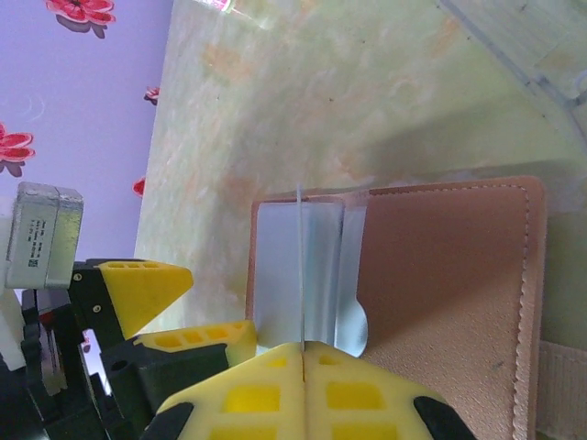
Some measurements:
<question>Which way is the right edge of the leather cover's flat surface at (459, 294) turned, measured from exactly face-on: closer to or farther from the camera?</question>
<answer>closer to the camera</answer>
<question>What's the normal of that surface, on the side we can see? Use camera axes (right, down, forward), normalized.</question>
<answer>(-0.83, -0.12, -0.55)</answer>
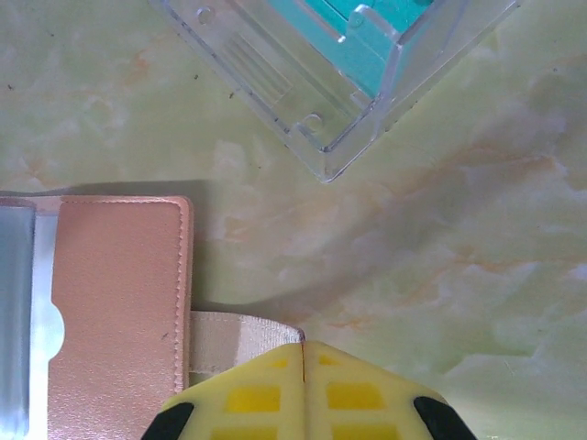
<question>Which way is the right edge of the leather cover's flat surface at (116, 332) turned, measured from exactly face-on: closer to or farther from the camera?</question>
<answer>closer to the camera</answer>
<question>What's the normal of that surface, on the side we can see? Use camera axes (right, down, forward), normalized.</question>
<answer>(-0.21, -0.06, -0.97)</answer>
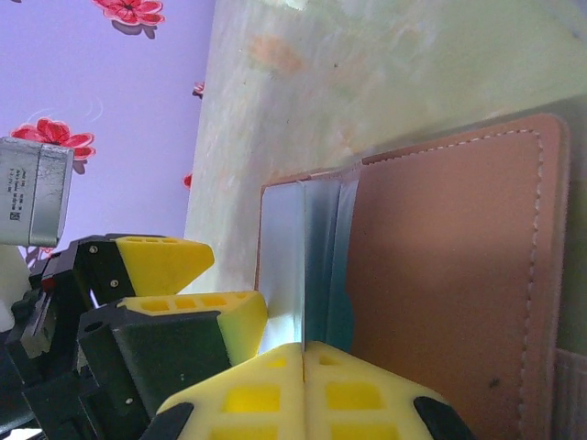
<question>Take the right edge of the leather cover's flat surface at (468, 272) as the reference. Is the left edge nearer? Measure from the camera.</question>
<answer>no</answer>
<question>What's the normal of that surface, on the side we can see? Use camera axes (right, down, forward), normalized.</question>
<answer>(-0.91, -0.11, -0.39)</answer>
